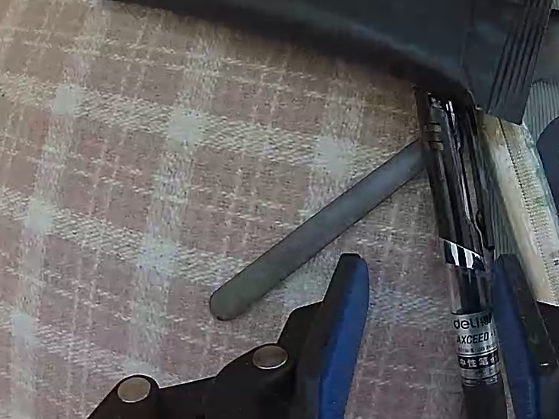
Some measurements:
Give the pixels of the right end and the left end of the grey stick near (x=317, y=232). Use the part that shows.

(x=424, y=149) and (x=212, y=313)

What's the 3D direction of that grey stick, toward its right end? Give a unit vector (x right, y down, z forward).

x=0.79, y=-0.60, z=-0.07

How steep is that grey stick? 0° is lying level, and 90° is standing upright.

1°.

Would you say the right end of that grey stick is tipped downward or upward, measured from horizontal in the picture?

Upward.

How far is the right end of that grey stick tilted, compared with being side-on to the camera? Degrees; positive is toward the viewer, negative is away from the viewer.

2

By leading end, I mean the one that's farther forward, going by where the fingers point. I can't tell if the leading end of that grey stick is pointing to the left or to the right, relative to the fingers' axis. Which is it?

To the right.

